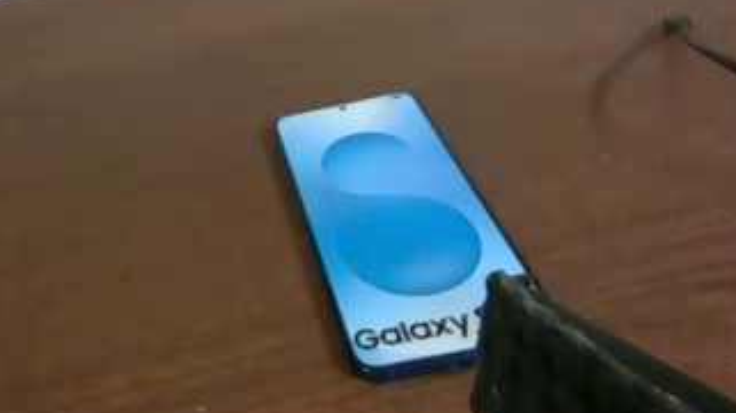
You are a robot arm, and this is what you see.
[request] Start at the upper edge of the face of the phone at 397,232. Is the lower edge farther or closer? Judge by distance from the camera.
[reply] closer
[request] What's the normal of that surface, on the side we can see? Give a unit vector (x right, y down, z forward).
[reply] x=-0.04, y=-0.73, z=-0.69
